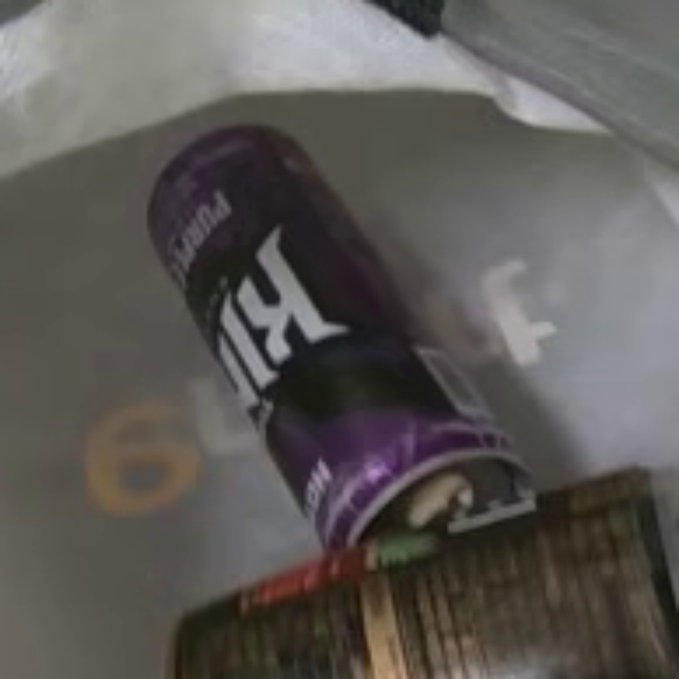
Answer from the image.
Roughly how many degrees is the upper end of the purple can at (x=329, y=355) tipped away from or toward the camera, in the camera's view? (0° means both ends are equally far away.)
45 deg away.
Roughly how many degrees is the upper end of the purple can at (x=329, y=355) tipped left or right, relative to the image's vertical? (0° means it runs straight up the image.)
33 deg left.
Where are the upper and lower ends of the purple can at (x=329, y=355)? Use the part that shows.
(x=193, y=143) and (x=457, y=554)
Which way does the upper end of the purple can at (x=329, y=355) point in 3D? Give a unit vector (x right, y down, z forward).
x=-0.40, y=-0.60, z=0.69
